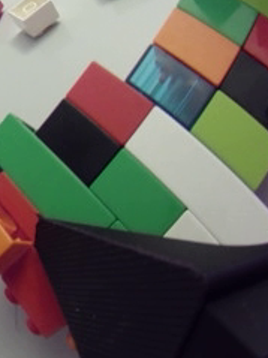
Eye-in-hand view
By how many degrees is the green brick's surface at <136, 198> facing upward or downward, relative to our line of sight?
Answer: up by 6 degrees
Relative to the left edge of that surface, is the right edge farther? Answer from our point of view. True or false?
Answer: false
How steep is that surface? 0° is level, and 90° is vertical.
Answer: 19 degrees
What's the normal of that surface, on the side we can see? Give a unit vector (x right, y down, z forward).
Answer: [-0.18, -0.16, -0.97]
